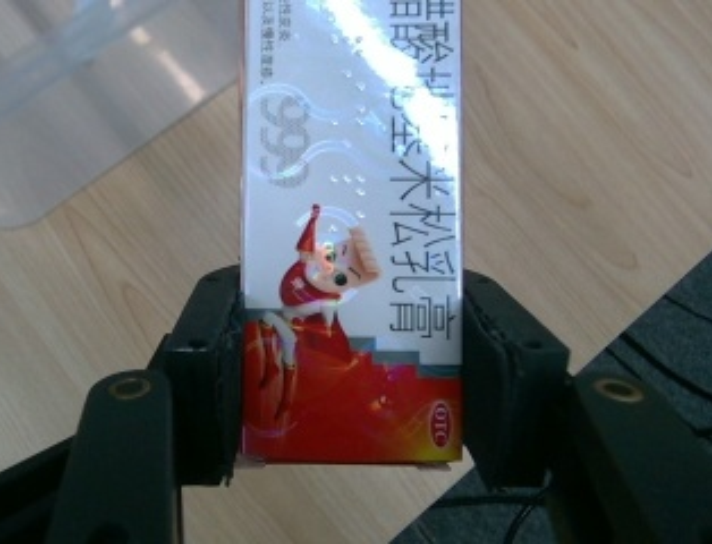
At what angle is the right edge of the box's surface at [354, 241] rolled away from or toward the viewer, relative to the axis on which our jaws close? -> Toward by 3°
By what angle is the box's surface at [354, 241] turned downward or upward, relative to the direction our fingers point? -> Up by 22°
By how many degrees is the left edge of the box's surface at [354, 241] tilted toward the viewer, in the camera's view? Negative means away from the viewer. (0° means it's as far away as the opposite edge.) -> 4
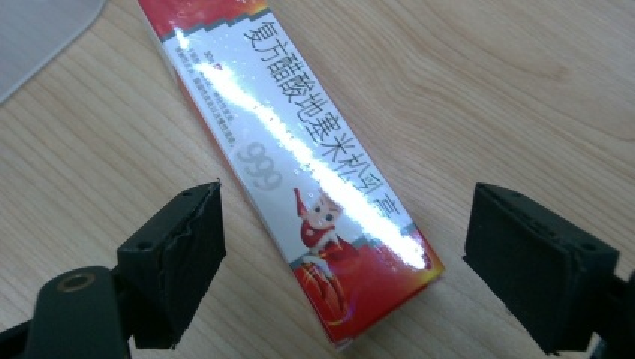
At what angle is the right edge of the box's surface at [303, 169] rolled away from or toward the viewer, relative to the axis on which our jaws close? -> 0°
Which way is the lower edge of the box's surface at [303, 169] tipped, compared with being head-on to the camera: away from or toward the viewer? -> Toward
